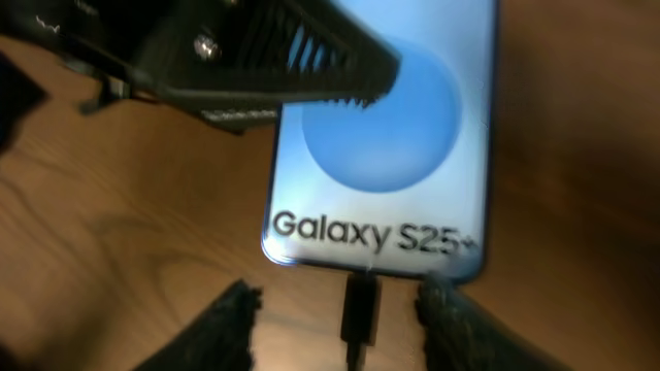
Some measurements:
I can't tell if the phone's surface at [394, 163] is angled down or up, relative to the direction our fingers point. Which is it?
up

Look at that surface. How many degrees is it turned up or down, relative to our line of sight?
up by 12°

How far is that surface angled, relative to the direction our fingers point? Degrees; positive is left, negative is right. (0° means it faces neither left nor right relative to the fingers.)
15

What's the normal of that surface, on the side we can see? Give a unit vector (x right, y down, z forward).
[-0.22, -0.14, -0.97]

